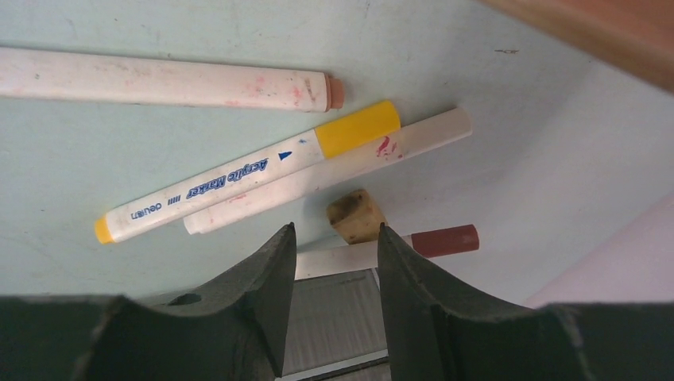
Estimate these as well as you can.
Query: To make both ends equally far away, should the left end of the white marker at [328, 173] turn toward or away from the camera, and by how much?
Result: Turn it toward the camera by 1°
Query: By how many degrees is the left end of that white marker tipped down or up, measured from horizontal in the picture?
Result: Down by 21°
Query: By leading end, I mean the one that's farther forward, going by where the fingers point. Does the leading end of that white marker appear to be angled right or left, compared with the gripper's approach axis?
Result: Right
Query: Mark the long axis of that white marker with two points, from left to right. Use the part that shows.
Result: [185, 228] and [469, 119]
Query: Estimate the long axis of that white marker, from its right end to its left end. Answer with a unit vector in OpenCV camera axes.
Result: (-0.93, 0.36, 0.01)
